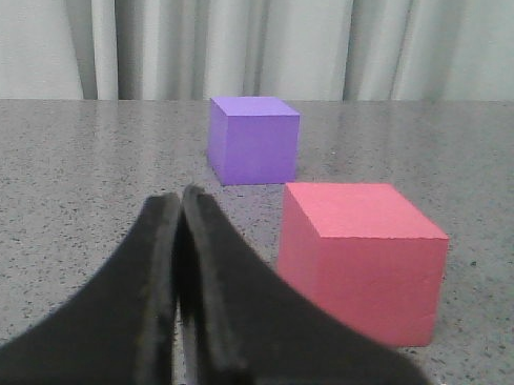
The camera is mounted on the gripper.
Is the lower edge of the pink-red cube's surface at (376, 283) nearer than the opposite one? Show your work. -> Normal (right, down, forward): (0.19, 0.42, -0.89)
Result: No
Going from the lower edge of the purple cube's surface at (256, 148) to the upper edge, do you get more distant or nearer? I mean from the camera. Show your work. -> Normal (right, down, forward): (0.30, 0.43, -0.85)
Result: Nearer
